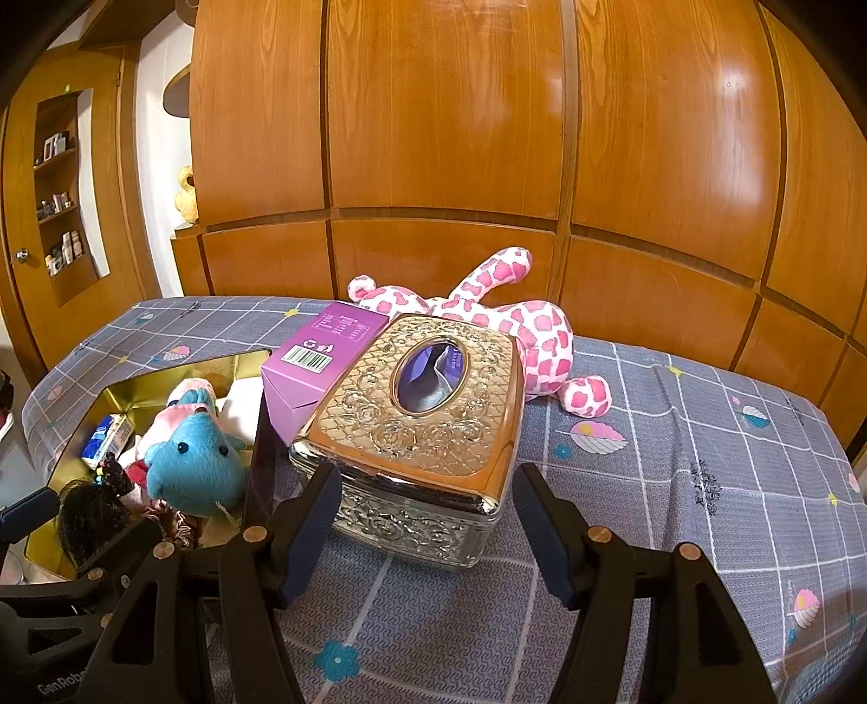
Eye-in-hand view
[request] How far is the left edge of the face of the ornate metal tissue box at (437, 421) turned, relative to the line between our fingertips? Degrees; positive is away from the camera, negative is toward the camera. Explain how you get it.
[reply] Normal (right, down, forward): [0.07, -0.82, -0.57]
Line between the fingertips: [1.00, 0.00, 0.03]
Result: -3
